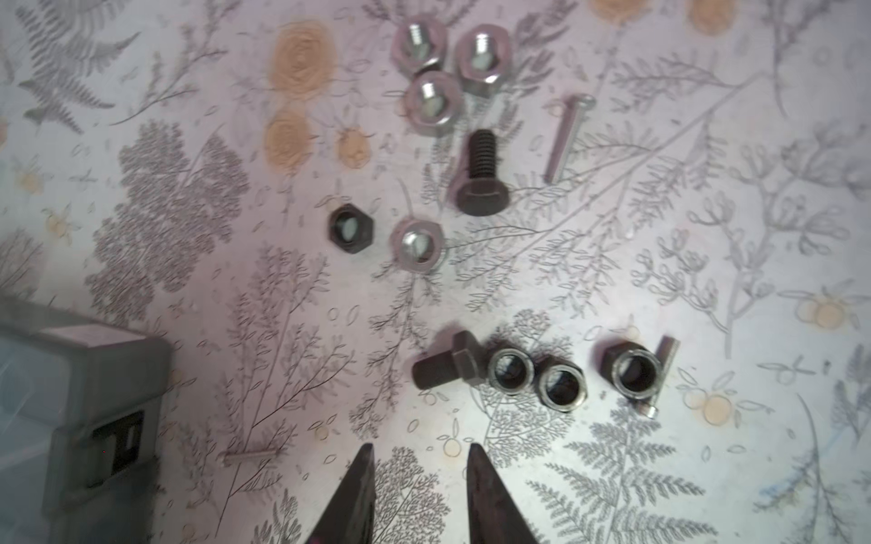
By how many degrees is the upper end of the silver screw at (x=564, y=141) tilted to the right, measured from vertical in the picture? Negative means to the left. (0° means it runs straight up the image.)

19

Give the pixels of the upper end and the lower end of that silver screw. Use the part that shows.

(x=581, y=93) and (x=549, y=185)

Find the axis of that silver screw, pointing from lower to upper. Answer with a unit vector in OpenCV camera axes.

(0.33, -0.94, -0.04)

